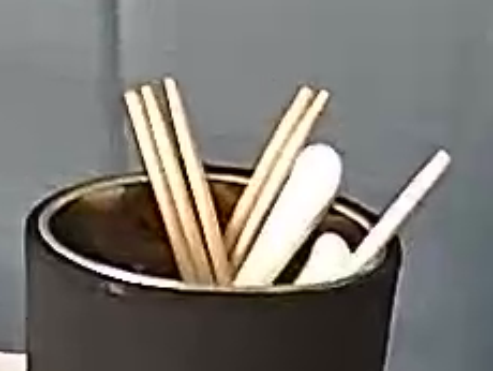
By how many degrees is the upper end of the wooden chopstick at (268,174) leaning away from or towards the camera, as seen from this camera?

away from the camera by 7 degrees

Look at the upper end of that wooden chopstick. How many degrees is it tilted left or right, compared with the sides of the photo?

right by 27 degrees

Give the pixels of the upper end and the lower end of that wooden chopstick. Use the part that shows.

(316,84) and (222,265)

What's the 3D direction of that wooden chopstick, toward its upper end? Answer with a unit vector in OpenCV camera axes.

x=0.43, y=-0.89, z=0.11

